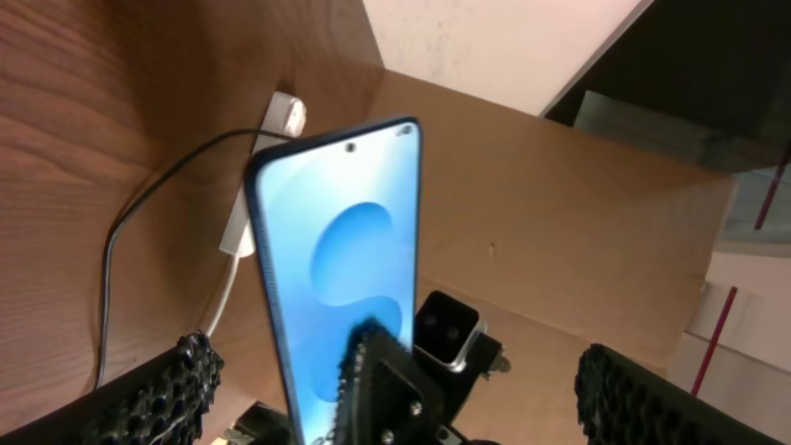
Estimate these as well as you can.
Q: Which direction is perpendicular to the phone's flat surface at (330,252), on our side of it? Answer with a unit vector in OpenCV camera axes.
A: (0.70, 0.36, -0.62)
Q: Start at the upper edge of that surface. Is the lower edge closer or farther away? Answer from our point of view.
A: farther away
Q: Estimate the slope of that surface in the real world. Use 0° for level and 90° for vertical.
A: 33°
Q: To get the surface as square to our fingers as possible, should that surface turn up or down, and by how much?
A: turn it 4° up
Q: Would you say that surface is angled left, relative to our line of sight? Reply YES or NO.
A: NO
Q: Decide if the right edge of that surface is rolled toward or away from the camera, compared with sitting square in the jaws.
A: away
